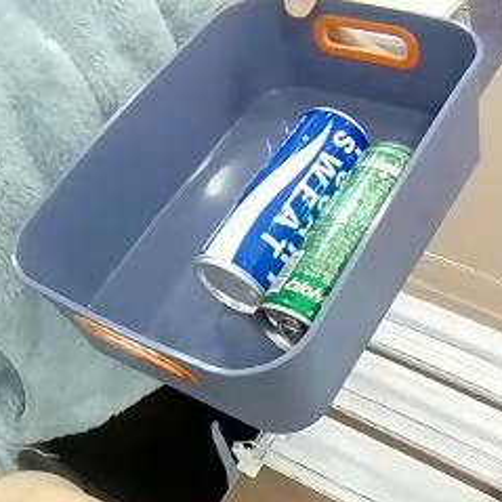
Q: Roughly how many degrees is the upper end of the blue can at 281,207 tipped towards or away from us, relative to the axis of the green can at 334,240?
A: towards us by 6 degrees
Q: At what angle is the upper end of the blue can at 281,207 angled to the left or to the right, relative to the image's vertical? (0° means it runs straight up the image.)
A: to the right by 36 degrees
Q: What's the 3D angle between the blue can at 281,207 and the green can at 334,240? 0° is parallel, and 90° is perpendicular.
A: 6 degrees
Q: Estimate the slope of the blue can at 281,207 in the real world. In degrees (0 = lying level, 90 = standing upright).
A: 0 degrees
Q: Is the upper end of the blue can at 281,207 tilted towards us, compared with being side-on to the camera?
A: nope
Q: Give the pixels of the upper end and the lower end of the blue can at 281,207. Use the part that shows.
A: 348,116 and 216,298
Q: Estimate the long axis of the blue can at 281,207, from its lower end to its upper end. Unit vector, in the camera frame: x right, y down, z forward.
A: x=0.52, y=-0.74, z=0.43
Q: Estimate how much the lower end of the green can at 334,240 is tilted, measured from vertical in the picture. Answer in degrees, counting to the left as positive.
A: 32
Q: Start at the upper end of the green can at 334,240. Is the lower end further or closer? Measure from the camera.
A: closer
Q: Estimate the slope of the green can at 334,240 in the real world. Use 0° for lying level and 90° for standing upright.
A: 4 degrees
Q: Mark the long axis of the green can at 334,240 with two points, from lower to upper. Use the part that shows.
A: 271,341 and 397,141
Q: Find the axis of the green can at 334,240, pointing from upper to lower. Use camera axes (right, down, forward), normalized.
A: x=-0.48, y=0.71, z=-0.52
